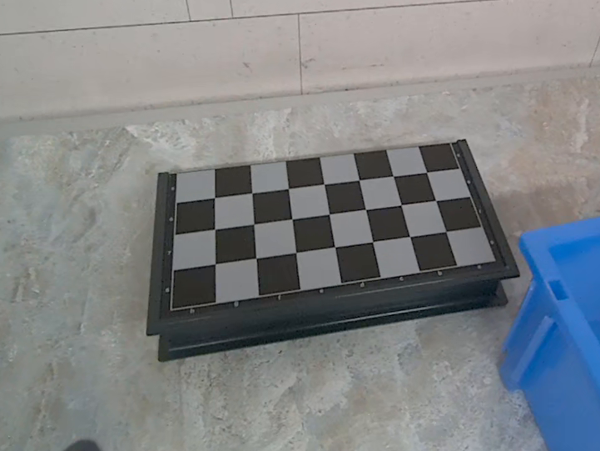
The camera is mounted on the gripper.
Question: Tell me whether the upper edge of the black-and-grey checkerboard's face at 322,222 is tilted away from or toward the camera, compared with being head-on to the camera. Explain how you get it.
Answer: Normal (right, down, forward): x=-0.06, y=-0.57, z=-0.82
Result: away from the camera

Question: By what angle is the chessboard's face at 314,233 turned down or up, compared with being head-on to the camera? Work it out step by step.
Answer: Normal (right, down, forward): x=-0.06, y=-0.57, z=-0.82
Result: 34 degrees up

